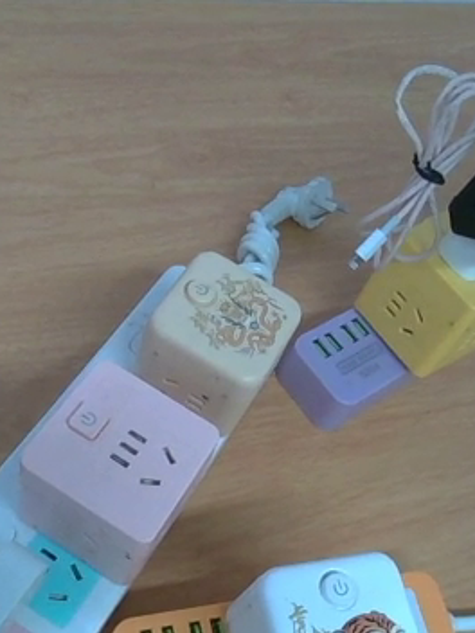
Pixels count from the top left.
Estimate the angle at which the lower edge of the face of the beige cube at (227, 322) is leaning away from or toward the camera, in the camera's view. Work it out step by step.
Normal (right, down, forward): [0.28, -0.56, -0.78]
Result: Toward the camera by 35°
